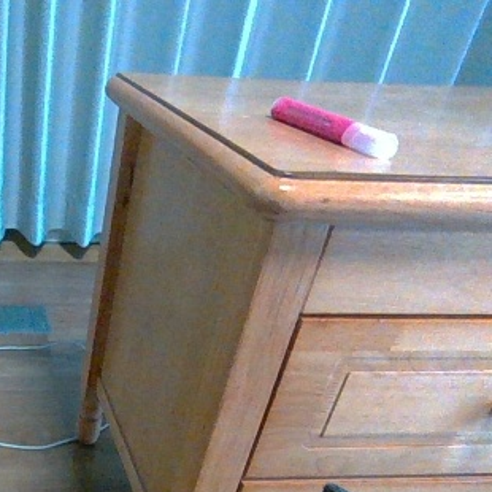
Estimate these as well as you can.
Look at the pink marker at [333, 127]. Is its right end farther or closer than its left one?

closer

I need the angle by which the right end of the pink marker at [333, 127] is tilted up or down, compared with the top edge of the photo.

down by 21 degrees

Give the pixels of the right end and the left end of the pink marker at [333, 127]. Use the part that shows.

[396, 151] and [273, 104]

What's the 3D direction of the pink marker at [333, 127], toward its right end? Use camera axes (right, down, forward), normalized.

x=0.46, y=0.39, z=-0.80

